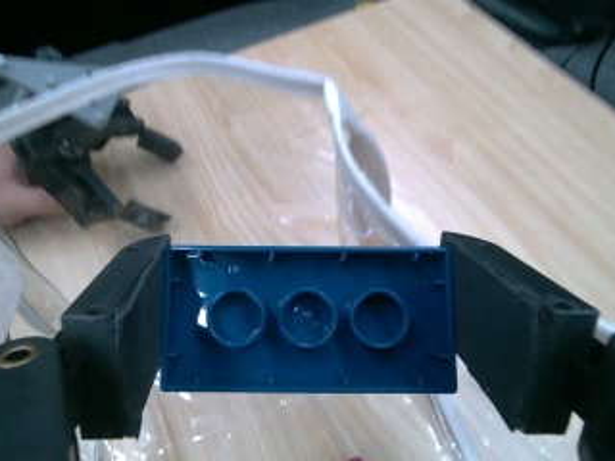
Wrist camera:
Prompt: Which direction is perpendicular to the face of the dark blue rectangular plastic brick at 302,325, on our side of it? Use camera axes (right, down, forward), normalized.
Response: [0.07, -0.09, -0.99]

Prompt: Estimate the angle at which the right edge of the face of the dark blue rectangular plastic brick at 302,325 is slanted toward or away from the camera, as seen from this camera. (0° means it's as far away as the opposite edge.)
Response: away from the camera by 3°

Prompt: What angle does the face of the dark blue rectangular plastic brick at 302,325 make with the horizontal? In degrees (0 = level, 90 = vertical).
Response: 25°

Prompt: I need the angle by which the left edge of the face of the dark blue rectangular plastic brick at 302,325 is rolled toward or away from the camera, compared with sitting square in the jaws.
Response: away from the camera by 2°

